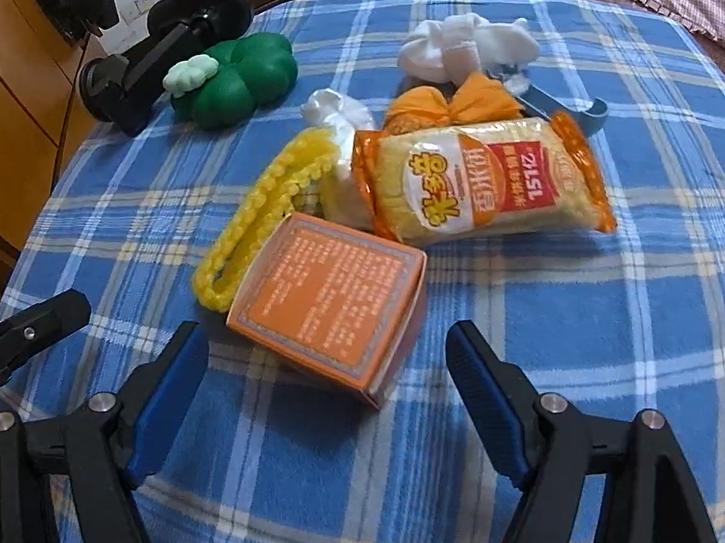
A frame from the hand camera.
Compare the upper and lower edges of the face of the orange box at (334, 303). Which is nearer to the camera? lower
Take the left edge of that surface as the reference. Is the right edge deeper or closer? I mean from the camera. closer
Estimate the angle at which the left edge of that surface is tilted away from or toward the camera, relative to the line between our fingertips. 14 deg away
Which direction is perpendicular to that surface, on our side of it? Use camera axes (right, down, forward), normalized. x=-0.15, y=-0.43, z=-0.89
